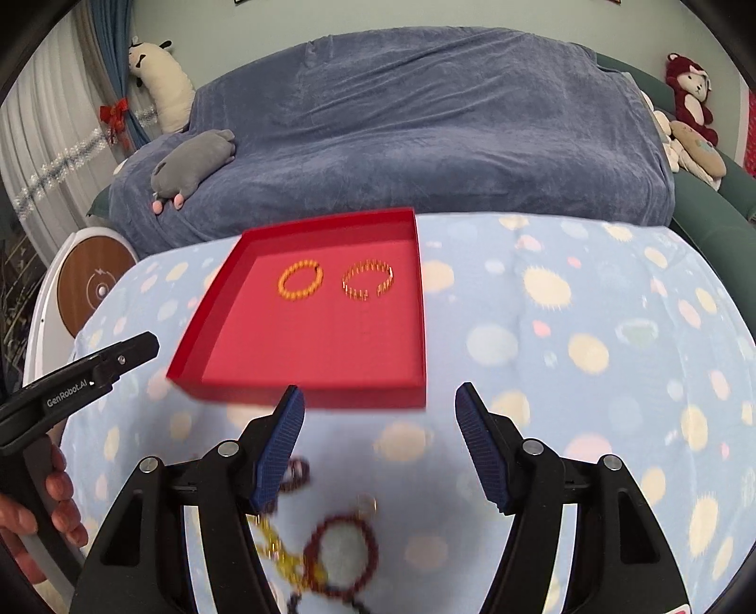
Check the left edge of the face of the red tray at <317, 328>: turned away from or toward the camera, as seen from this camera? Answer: Away
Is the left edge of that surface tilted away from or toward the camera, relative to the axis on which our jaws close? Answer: Away
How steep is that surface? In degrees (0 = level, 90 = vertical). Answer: 1°
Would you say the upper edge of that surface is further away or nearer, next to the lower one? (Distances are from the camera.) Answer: Further away
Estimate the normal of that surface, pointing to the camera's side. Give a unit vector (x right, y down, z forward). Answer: x=-0.14, y=-0.67, z=-0.73
